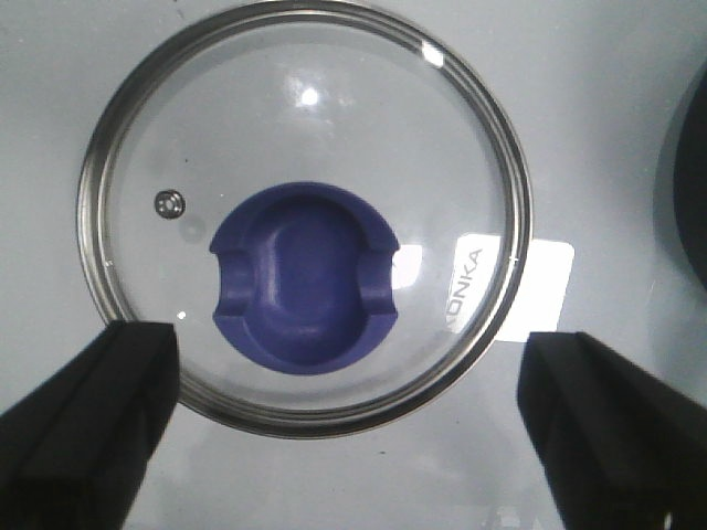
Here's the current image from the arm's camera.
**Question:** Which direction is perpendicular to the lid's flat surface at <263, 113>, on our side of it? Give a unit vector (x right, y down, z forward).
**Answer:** (0.07, 0.29, -0.95)

